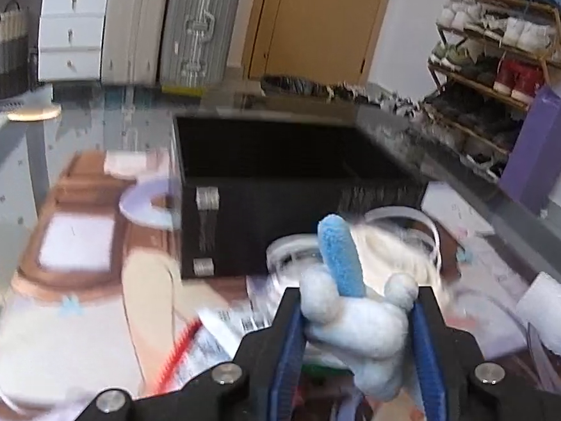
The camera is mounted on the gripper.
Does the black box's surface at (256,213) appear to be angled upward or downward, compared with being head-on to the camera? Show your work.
Normal (right, down, forward): [0.25, 0.54, -0.81]
Result: downward

